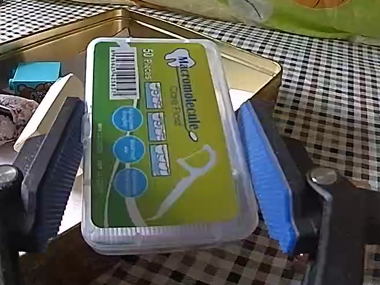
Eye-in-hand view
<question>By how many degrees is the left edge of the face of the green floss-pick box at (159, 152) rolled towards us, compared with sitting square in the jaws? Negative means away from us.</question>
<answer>2</answer>
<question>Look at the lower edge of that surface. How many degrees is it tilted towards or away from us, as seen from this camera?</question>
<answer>22° towards.</answer>
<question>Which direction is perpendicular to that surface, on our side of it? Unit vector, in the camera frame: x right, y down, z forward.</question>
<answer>x=0.11, y=-0.41, z=-0.91</answer>
